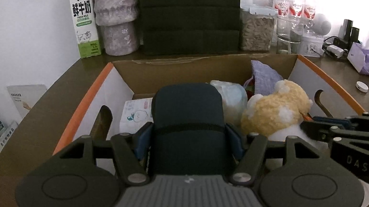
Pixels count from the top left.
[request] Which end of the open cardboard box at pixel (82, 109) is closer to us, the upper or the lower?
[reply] lower
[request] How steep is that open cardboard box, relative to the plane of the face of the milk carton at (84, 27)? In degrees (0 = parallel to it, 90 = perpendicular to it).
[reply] 78°
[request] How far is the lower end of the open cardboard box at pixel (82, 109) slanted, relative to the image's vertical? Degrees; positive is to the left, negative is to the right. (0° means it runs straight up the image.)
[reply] 30
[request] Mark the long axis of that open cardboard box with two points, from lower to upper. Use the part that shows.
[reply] (57, 157) and (111, 63)
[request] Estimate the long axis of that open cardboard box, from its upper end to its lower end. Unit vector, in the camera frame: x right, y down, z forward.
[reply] x=0.05, y=0.60, z=-0.80
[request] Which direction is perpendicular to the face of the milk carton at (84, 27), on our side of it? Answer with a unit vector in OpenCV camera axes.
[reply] x=0.26, y=0.56, z=-0.79
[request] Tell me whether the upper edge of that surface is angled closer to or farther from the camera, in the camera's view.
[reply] closer
